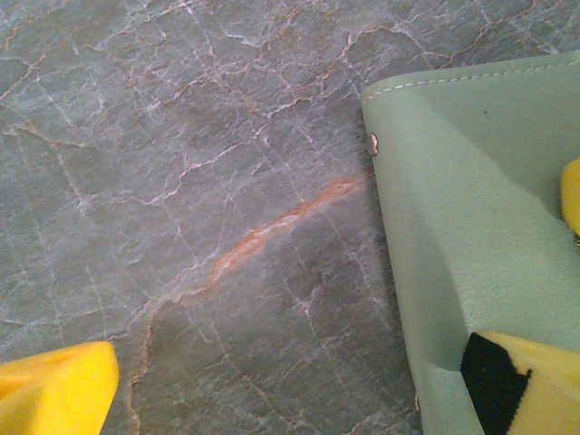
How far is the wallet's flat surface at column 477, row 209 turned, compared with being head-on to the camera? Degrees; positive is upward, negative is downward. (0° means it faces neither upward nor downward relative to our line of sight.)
9

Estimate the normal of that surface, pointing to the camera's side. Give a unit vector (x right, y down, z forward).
x=-0.02, y=-0.12, z=-0.99

